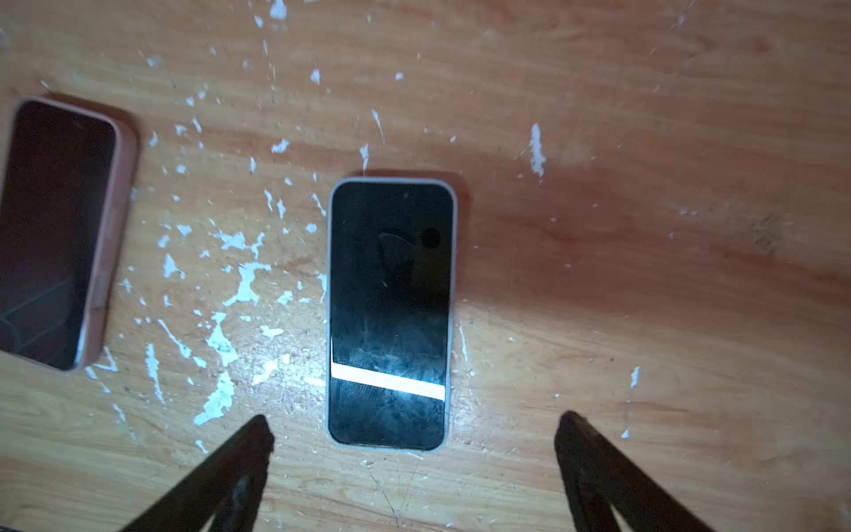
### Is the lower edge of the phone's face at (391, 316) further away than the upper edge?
yes

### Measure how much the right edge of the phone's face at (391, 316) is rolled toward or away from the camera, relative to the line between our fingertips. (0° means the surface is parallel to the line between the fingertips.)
toward by 3 deg

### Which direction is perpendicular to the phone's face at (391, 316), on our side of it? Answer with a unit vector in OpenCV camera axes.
x=-0.01, y=0.09, z=-1.00

